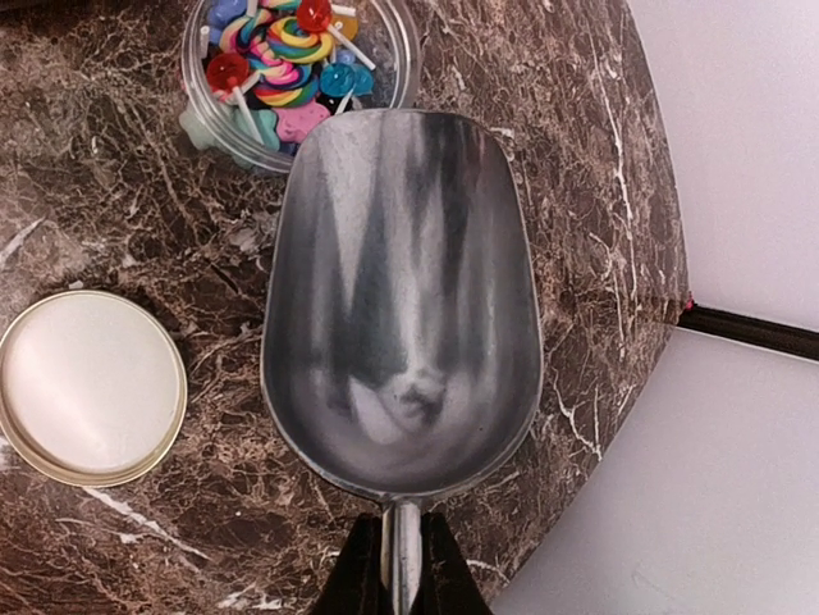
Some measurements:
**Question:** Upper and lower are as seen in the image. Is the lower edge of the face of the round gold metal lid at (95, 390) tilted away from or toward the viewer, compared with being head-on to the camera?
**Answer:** Away from the viewer

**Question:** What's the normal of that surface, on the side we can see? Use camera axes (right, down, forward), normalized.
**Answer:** x=0.59, y=0.19, z=-0.79

